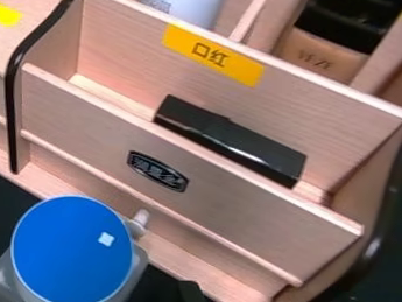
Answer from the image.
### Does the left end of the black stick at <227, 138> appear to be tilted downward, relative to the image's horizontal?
No

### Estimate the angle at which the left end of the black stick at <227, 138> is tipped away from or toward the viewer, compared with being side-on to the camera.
0°

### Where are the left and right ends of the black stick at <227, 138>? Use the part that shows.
<159, 104> and <301, 174>

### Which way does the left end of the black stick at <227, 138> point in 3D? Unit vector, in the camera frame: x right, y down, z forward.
[-0.88, -0.46, 0.03]

